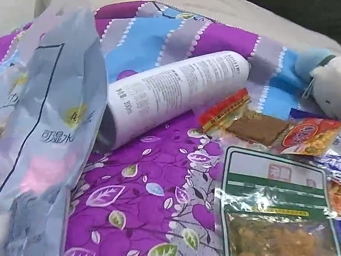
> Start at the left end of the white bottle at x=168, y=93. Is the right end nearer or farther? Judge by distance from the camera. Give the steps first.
Ends: right x=250, y=64; left x=92, y=132
Axis, left to right (right, down, forward): (0.71, -0.38, 0.59)
Result: farther
